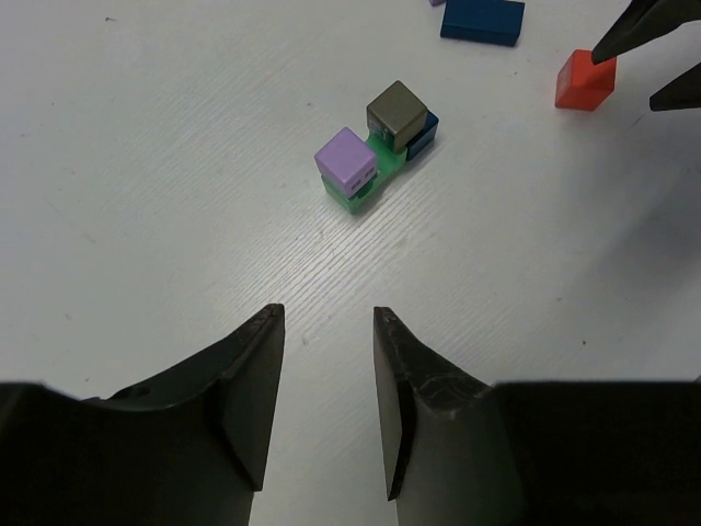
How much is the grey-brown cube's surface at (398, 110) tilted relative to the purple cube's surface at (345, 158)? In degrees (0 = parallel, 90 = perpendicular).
2°
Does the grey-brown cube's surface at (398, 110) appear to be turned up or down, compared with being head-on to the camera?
Up
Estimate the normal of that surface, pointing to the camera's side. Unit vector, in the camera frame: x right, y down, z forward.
[-0.09, -0.12, -0.99]
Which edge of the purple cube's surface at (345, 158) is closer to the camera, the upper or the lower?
The lower edge
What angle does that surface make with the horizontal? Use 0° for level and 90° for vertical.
2°
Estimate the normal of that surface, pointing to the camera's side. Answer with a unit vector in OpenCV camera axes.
[-0.09, -0.16, -0.98]
